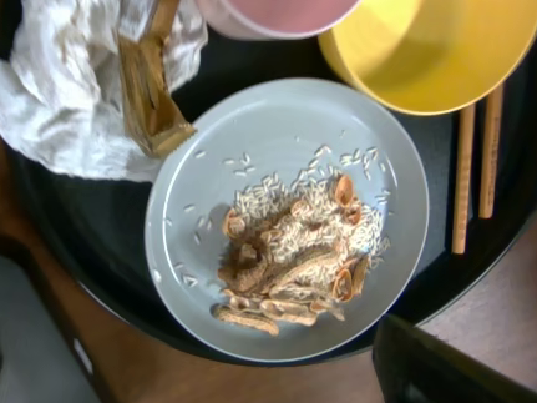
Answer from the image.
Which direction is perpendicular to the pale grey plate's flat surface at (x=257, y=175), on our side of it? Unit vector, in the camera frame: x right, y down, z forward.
(0.29, 0.22, -0.93)

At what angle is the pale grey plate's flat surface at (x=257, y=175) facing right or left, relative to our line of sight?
16° right

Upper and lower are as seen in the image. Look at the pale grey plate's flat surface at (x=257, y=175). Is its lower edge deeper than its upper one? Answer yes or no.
yes

